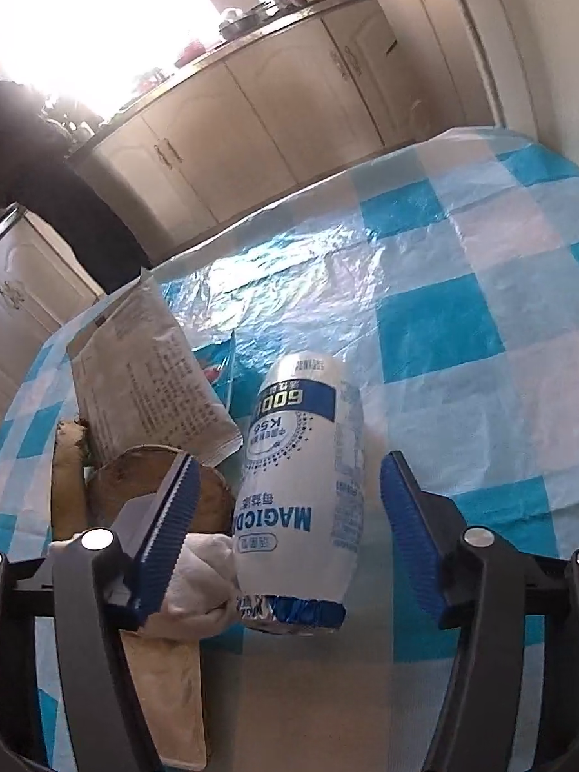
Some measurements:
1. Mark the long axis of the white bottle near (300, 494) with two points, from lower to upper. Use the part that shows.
(288, 633) and (311, 353)
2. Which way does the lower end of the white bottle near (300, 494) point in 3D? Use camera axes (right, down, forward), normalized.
x=-0.09, y=0.80, z=-0.59
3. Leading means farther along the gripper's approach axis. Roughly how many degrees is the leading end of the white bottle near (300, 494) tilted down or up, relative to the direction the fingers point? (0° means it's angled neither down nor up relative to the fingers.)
35° up
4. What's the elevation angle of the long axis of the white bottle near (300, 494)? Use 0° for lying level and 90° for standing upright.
1°
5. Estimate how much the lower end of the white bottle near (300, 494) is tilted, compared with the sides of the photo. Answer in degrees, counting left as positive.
5
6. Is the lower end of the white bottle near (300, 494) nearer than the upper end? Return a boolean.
True
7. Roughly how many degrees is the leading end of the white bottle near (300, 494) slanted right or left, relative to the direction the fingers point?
6° right
